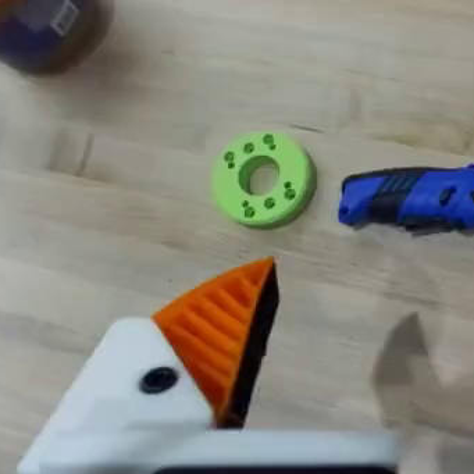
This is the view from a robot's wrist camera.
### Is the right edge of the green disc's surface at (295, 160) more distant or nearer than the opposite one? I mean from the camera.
nearer

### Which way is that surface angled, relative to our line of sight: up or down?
up

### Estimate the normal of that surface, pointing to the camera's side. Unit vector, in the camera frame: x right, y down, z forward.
[-0.40, -0.24, -0.88]

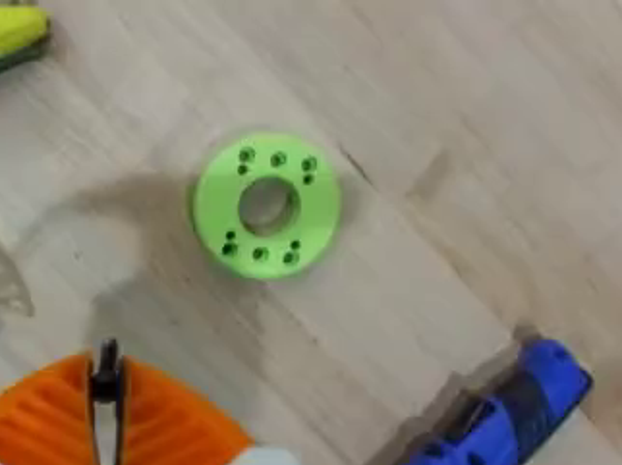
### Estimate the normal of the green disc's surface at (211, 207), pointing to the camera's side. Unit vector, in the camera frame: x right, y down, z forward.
[0.26, 0.05, -0.96]

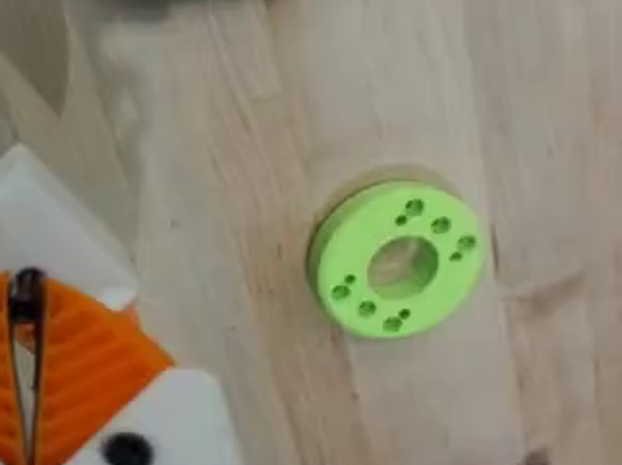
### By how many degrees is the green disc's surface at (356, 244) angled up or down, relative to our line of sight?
down by 22°

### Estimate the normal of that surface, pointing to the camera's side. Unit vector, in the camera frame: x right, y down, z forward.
[0.36, 0.33, -0.87]

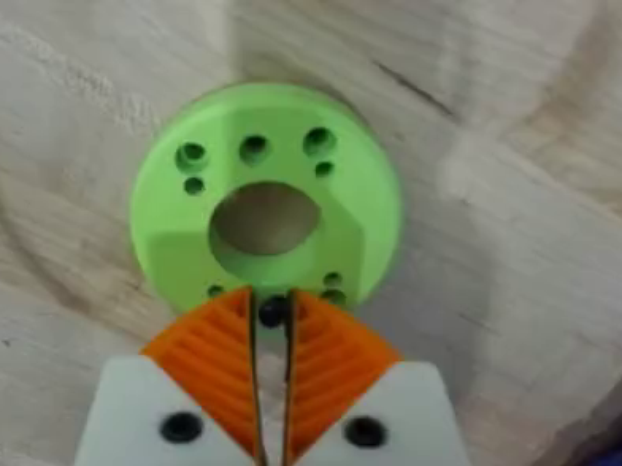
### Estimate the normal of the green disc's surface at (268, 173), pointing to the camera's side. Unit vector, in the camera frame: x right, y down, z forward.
[0.08, 0.47, -0.88]

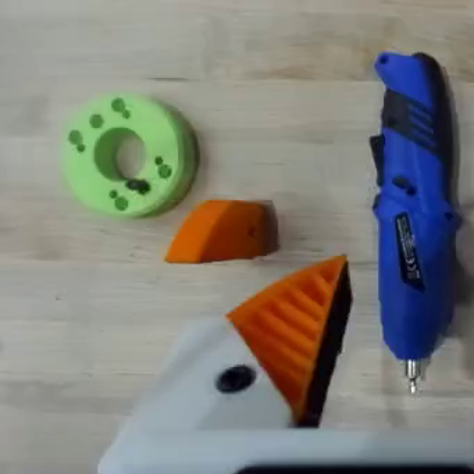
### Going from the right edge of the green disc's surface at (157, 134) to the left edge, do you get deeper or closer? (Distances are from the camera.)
deeper

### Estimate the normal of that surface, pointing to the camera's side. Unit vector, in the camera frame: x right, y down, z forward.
[-0.42, 0.00, -0.91]

